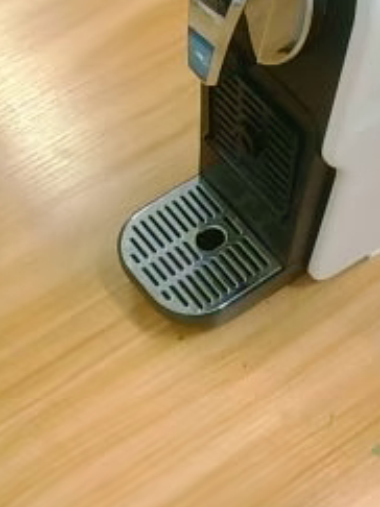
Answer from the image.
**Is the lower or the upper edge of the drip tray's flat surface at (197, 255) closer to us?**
The lower edge.

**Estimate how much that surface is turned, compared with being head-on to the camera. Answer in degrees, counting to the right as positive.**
2

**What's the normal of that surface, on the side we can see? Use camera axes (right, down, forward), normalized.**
x=0.02, y=-0.60, z=-0.80

